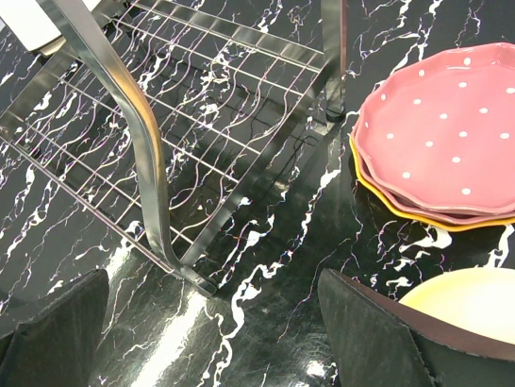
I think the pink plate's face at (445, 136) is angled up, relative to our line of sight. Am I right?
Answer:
Yes
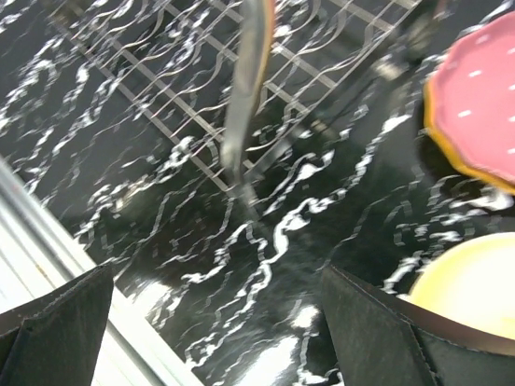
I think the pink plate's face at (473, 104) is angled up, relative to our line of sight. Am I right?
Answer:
Yes
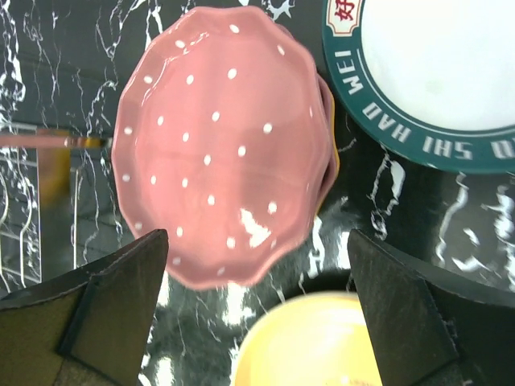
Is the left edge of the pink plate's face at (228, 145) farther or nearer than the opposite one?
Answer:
Farther
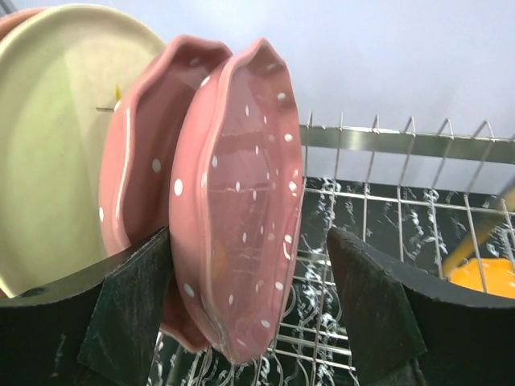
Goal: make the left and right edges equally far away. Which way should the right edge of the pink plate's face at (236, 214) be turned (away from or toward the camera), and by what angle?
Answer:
Turn it toward the camera by 70 degrees
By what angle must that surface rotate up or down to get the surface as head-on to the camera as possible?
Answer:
Turn it up by 4 degrees
